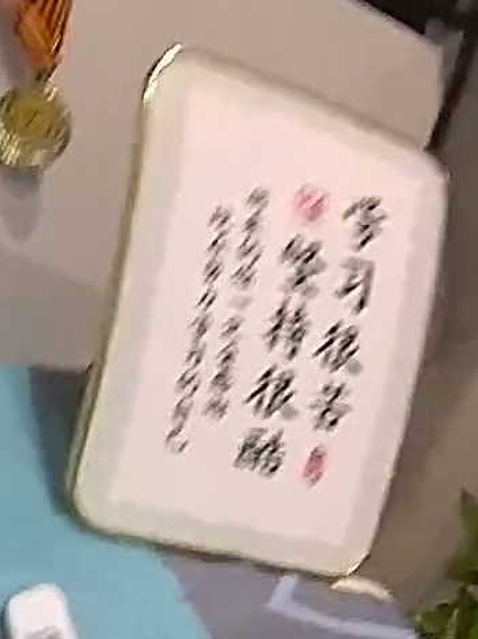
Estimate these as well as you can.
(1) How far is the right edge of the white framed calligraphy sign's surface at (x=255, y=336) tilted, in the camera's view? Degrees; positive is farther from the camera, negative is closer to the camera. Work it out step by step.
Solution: Normal (right, down, forward): [0.46, 0.05, -0.89]
Result: 28
